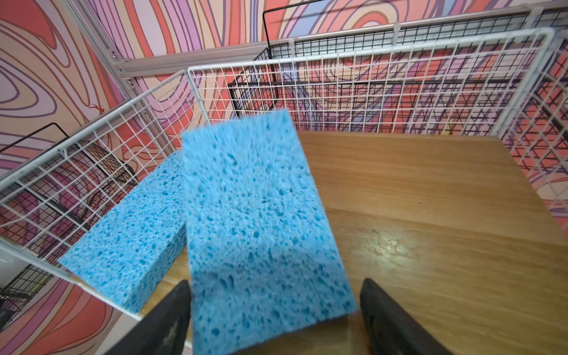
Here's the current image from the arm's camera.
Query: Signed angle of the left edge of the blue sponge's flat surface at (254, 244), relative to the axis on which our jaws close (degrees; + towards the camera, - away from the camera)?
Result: 2
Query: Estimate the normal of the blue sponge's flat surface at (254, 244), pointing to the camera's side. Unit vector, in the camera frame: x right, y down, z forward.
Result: x=0.09, y=-0.37, z=-0.93
